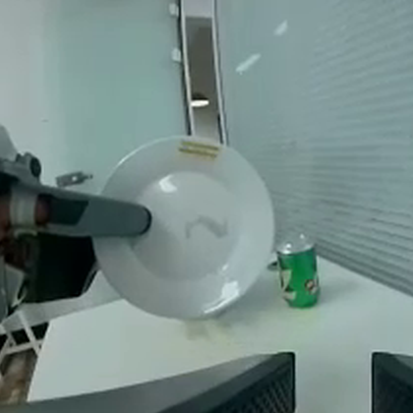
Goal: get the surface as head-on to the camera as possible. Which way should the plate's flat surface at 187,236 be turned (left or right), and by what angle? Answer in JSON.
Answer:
{"turn": "right", "degrees": 9}
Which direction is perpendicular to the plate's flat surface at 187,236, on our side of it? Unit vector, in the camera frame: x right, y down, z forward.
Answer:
[-0.09, -0.11, -0.99]
